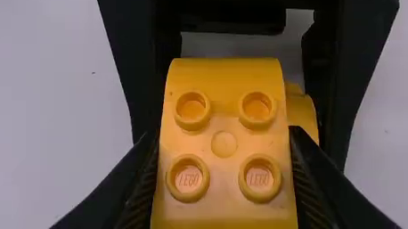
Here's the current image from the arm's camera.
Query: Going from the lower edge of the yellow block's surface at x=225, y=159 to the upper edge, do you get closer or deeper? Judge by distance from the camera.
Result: Deeper
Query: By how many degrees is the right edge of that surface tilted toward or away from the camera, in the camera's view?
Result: 1° toward
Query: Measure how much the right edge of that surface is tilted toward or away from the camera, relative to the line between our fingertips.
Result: 0°
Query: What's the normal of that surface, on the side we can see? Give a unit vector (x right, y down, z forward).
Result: [-0.07, -0.28, -0.96]
